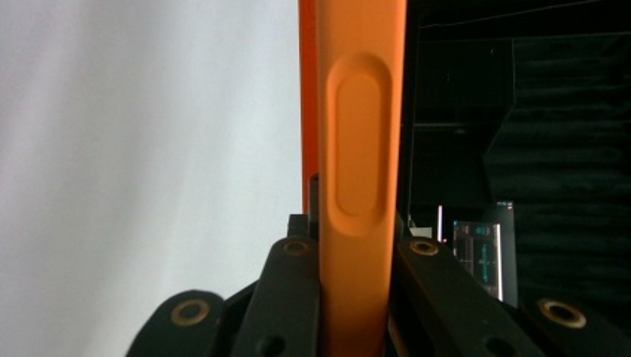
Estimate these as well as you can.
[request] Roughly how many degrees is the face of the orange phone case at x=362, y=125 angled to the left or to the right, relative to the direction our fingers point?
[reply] 2 deg to the left
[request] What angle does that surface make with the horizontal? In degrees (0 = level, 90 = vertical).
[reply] 73 deg
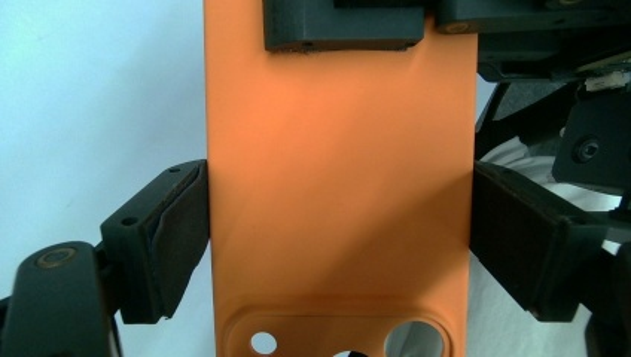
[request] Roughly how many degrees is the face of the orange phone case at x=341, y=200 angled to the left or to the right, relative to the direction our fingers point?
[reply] 2 deg to the right
